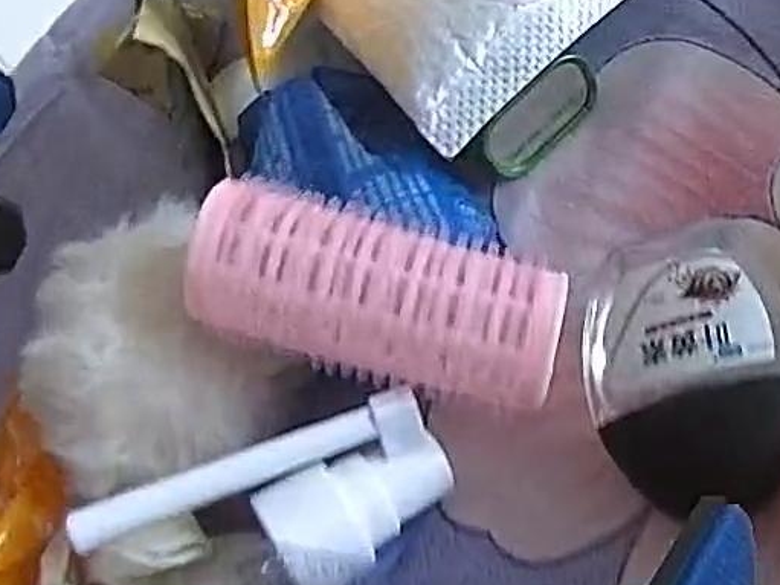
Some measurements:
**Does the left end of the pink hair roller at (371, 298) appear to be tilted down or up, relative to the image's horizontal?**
up

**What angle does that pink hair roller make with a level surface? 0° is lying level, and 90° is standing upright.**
33 degrees

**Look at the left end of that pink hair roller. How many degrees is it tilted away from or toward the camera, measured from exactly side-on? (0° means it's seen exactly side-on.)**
9 degrees away

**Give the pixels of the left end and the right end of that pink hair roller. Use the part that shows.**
(191, 239) and (556, 353)

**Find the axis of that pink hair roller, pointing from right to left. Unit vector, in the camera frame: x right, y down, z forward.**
(-0.95, -0.27, 0.14)

